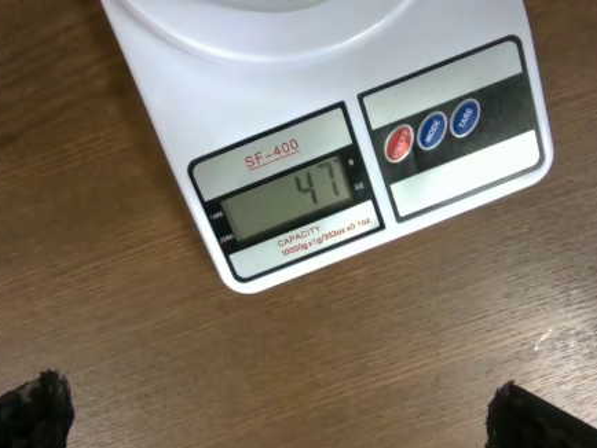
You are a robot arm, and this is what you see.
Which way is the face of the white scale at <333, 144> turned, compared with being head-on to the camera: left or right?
Right
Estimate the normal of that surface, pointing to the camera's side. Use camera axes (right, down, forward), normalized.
[0.09, 0.21, -0.97]
